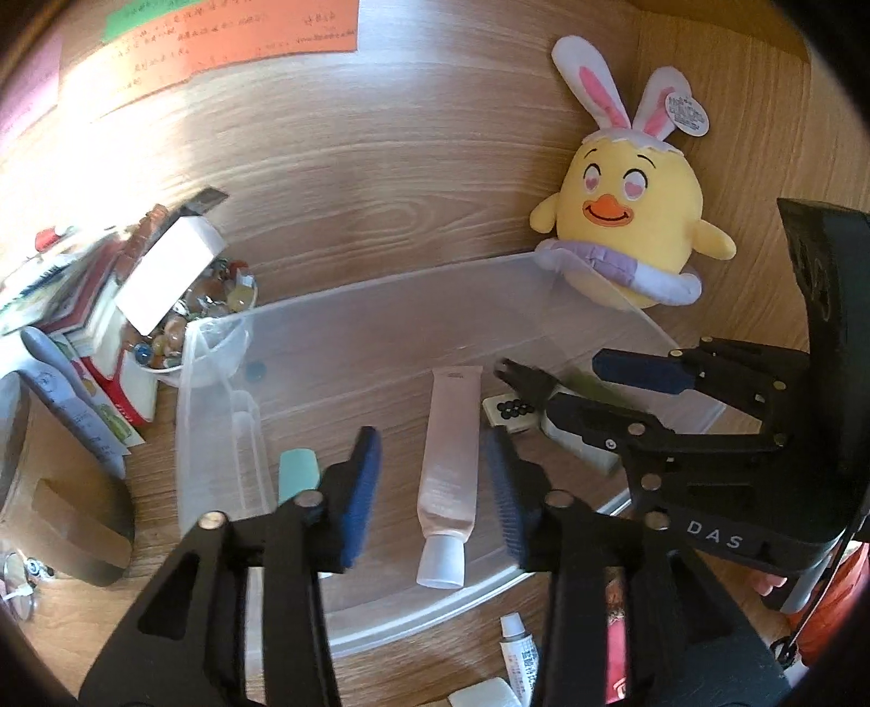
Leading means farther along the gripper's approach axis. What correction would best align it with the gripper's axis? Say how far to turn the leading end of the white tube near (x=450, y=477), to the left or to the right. turn it to the left by 6°
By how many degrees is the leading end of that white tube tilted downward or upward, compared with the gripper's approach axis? upward by 23°
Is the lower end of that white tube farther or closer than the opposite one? closer
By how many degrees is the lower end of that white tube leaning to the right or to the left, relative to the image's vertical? to the left by 4°
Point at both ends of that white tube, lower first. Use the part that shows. (x=440, y=588) and (x=457, y=365)
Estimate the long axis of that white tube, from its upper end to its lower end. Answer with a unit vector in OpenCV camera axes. x=-0.09, y=0.63, z=-0.78
